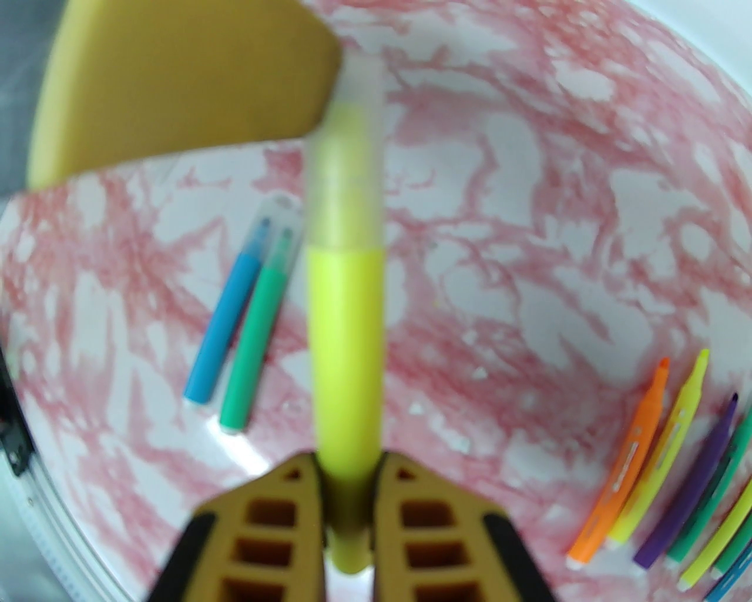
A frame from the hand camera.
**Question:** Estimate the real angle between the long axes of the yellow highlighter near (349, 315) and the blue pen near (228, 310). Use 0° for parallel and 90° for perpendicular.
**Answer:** 29°.

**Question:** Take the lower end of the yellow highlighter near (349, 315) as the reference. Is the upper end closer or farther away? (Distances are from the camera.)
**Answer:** Closer.

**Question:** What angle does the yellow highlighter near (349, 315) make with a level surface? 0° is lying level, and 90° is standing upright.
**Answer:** 25°.

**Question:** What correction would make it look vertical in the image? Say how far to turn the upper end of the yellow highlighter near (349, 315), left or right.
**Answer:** 0°.

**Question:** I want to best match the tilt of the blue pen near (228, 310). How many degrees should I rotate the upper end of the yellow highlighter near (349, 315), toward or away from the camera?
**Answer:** Turn it 22° away from the camera.

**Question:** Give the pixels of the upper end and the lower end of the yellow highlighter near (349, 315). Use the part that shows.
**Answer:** (348, 52) and (350, 573)

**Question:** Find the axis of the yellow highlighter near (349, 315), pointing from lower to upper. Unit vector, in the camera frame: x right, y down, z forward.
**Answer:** [0.01, -0.97, -0.24]

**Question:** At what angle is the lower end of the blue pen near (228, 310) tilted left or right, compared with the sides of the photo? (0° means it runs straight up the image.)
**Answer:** 21° left.

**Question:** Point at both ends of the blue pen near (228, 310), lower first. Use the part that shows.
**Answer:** (195, 404) and (267, 217)

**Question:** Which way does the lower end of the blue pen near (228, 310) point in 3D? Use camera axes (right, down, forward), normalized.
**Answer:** [-0.33, 0.93, -0.15]

